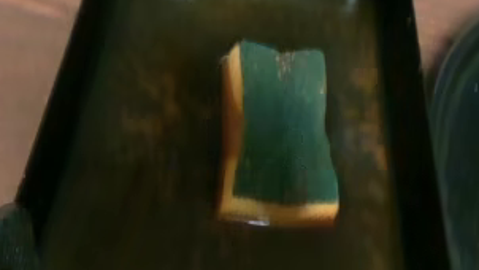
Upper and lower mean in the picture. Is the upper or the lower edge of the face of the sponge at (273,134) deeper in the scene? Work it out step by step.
Normal (right, down, forward): (0.15, -0.42, -0.90)
Result: upper
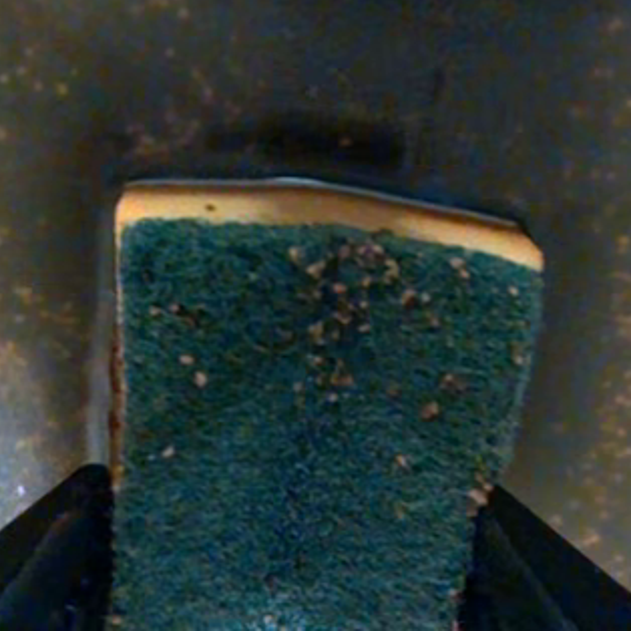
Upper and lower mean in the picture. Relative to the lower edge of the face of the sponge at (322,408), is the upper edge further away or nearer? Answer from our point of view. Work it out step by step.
Normal (right, down, forward): (0.05, 0.20, -0.98)
Result: nearer
